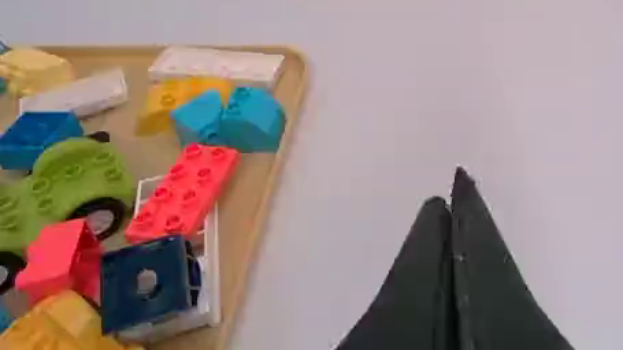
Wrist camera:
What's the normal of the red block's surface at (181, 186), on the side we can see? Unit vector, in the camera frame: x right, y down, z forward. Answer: (-0.06, -0.64, -0.77)
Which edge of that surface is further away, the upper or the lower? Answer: The upper edge.
